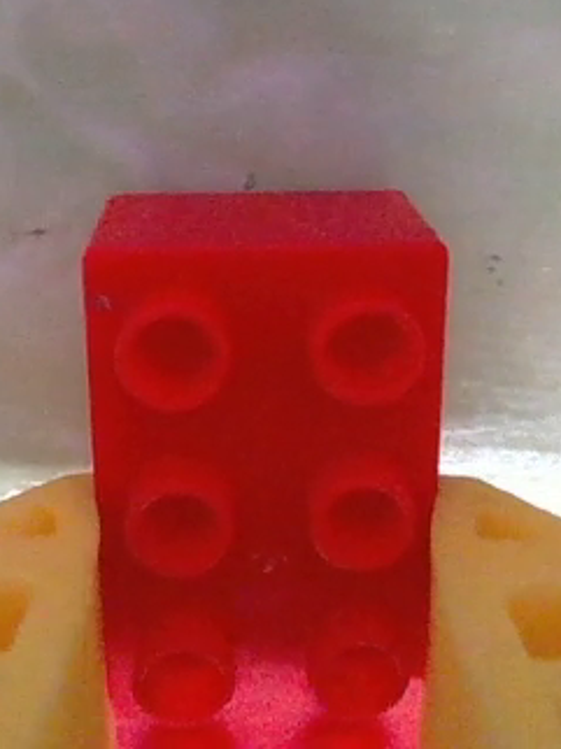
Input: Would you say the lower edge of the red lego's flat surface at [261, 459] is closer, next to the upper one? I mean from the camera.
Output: no
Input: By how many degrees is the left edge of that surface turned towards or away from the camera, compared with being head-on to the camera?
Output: 2° towards
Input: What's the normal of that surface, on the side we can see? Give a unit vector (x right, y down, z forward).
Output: x=0.05, y=0.36, z=-0.93
